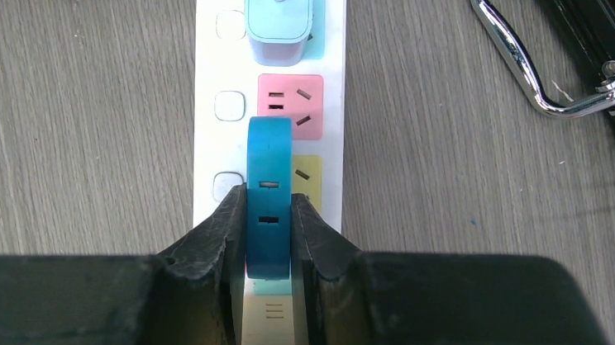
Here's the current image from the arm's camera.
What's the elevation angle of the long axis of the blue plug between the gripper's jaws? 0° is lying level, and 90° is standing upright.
4 degrees.
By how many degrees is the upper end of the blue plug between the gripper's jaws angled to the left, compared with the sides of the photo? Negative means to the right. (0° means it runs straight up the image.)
-1
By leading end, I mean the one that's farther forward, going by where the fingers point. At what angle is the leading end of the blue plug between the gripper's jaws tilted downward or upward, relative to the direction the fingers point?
37 degrees up.
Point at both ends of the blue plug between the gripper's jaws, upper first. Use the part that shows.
x=270, y=116 and x=268, y=279
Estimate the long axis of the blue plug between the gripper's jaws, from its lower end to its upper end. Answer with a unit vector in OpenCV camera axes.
(0.01, -1.00, 0.00)
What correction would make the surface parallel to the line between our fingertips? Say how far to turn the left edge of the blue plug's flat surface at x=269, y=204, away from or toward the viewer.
Turn it 1 degree toward the viewer.
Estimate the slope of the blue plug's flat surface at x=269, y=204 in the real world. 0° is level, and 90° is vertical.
5 degrees.
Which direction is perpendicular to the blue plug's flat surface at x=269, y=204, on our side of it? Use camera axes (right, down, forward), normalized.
(0.07, 0.00, -1.00)
